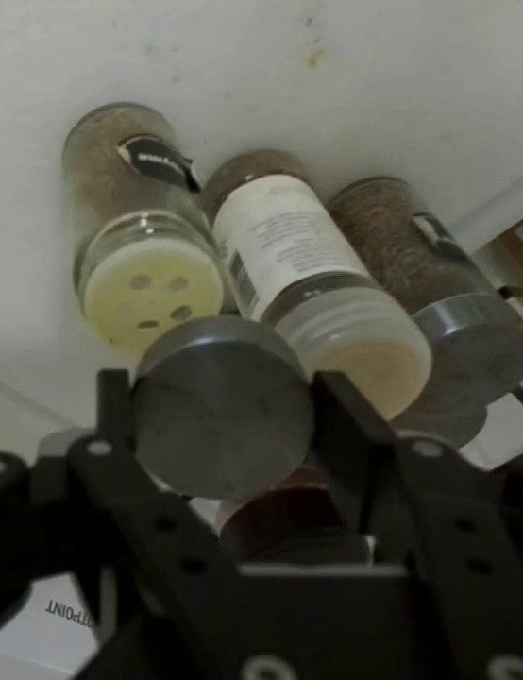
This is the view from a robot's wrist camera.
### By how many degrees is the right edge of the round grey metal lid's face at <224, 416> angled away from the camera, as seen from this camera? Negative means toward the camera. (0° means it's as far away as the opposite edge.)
13

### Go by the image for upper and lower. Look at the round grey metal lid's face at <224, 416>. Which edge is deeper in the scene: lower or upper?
Lower

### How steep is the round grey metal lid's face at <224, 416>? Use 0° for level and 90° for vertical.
23 degrees

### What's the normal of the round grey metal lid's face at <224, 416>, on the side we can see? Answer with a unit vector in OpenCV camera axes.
x=0.26, y=0.33, z=-0.91

